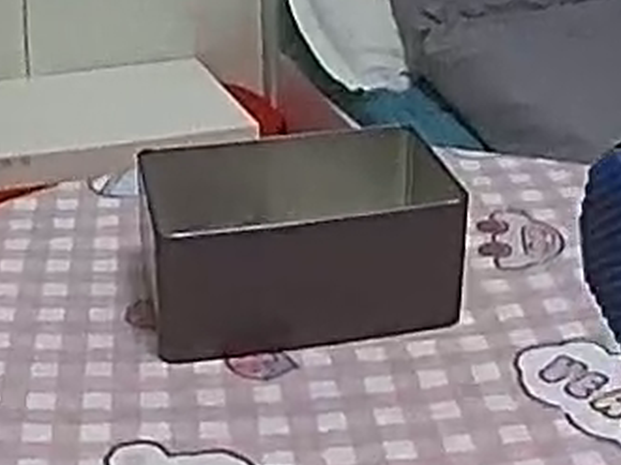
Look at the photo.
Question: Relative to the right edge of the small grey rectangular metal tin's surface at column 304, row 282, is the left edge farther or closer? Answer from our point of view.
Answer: Closer

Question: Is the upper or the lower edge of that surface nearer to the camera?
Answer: Upper

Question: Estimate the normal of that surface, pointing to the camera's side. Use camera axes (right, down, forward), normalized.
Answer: [0.24, 0.45, -0.86]

